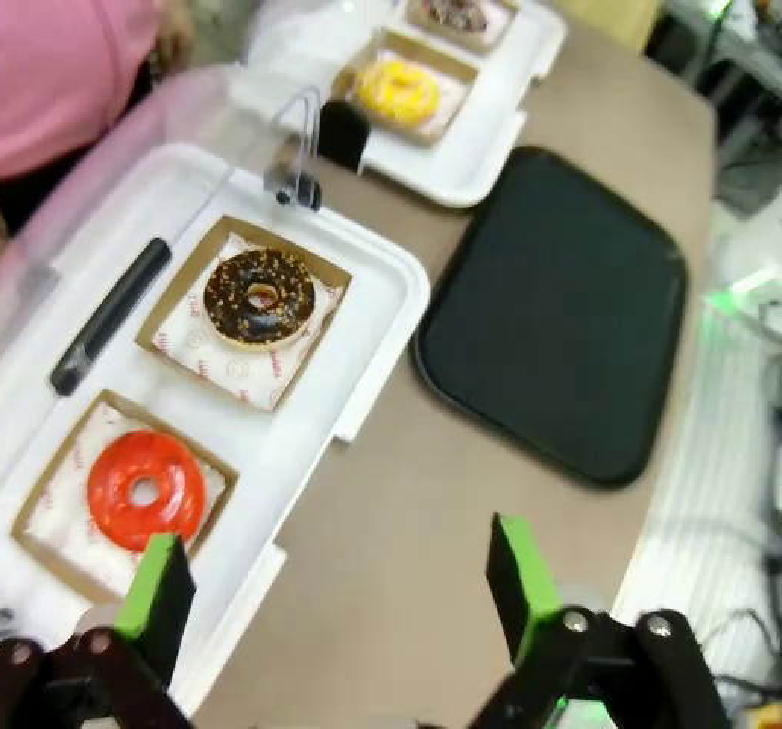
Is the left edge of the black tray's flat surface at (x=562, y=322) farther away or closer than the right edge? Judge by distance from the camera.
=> Closer
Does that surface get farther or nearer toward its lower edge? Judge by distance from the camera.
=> Nearer
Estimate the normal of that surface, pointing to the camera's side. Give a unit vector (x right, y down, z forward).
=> (0.22, -0.32, -0.92)
